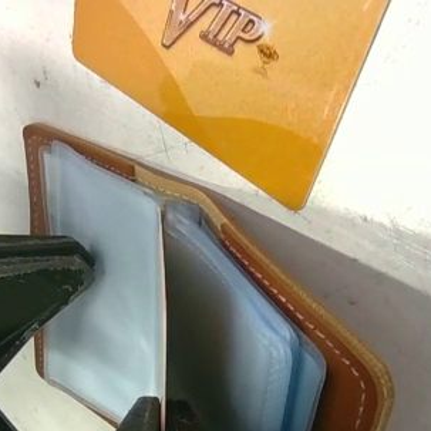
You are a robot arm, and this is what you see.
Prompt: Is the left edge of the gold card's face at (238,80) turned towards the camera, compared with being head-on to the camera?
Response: No.

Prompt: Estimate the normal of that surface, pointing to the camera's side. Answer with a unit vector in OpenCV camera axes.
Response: [-0.68, 0.25, -0.68]

